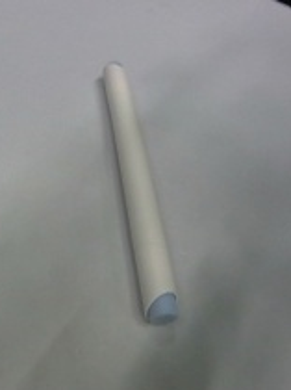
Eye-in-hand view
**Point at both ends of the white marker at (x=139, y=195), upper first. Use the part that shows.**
(x=113, y=63) and (x=165, y=323)

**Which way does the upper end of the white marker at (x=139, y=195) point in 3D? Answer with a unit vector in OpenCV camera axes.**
x=-0.17, y=-0.78, z=0.61

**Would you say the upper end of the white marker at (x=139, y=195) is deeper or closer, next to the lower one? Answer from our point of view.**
deeper

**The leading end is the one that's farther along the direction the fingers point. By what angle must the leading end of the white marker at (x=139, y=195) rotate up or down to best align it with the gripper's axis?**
turn it 38° down

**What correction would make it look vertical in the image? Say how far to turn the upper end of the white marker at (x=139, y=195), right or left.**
turn it 11° right

